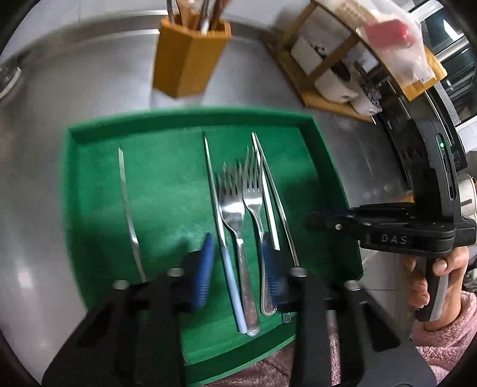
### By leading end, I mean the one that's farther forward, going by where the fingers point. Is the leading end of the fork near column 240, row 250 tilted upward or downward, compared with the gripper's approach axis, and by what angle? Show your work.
Ends: upper column 226, row 163; lower column 255, row 336
Axis, lower to upper (right, down, forward): x=-0.16, y=-0.96, z=0.22
Fingers: x=-0.01, y=-0.27, z=0.96
Result: upward by 61°

